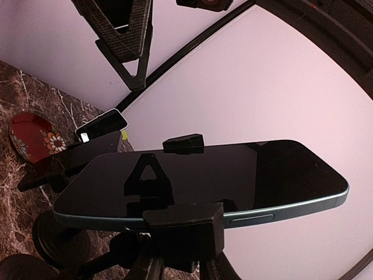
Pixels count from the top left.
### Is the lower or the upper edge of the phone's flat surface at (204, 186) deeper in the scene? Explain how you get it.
Normal (right, down, forward): [-0.09, -0.93, -0.35]
Result: the upper edge

